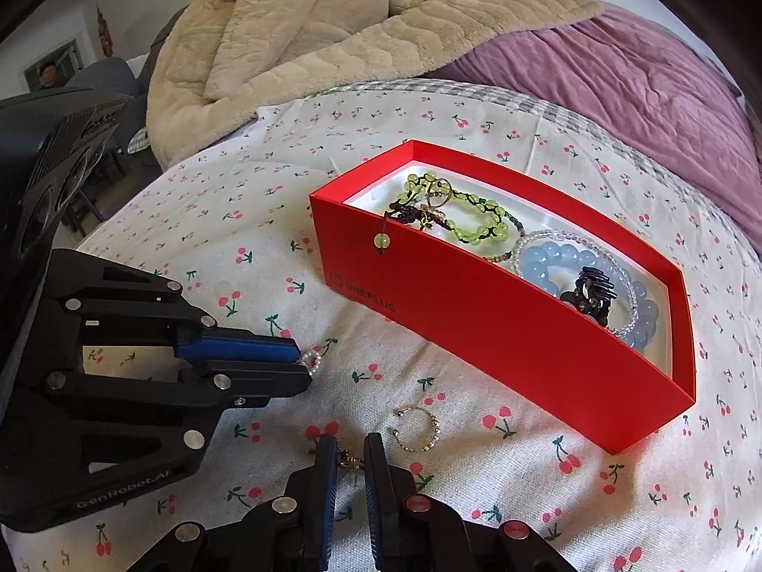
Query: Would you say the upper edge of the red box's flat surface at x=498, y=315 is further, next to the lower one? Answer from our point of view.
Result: nope
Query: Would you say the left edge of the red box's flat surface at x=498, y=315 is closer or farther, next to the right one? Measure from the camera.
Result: farther
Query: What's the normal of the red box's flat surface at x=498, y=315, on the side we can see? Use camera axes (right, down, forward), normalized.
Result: x=-0.57, y=0.56, z=-0.60
